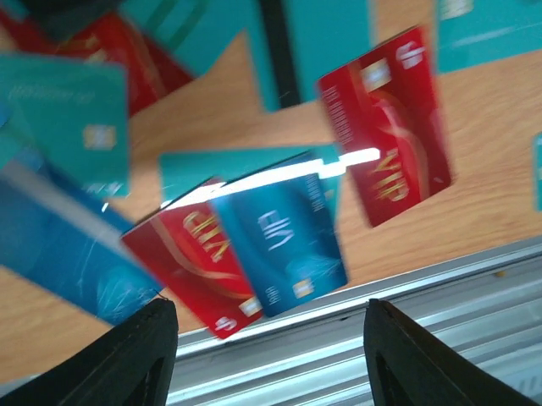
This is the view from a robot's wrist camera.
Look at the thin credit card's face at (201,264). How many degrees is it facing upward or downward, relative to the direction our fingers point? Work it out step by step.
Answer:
Normal (right, down, forward): (0.21, 0.41, -0.89)
Fingers: (0.01, -0.44, 0.90)
Result: 2 degrees up
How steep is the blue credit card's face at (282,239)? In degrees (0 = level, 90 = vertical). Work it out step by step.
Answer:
Normal (right, down, forward): (0.23, 0.40, -0.89)
Up: (0.22, 0.40, -0.89)
Result: 0 degrees
